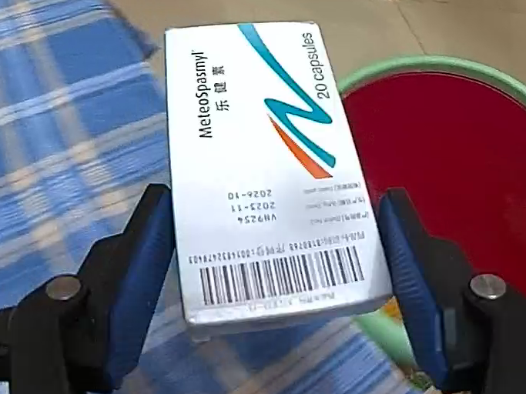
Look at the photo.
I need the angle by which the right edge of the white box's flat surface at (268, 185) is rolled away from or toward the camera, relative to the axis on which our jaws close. Away by 4 degrees.
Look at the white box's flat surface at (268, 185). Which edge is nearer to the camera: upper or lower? Lower.
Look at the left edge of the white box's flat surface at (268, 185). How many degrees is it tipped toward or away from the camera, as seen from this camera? Toward by 4 degrees.
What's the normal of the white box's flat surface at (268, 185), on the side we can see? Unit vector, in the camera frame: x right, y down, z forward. (0.05, -0.36, -0.93)
